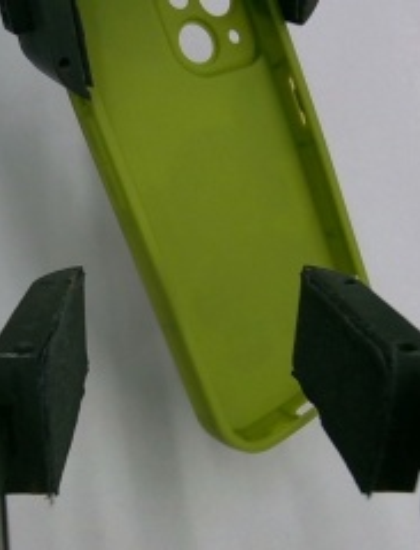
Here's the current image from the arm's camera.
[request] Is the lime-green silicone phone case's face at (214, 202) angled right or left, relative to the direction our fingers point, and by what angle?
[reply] 24 deg right
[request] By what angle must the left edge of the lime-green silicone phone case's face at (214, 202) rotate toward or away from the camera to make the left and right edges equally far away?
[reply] turn it 30 deg away from the camera
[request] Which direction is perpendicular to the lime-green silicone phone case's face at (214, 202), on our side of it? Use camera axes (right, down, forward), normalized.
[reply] (0.49, -0.07, -0.87)
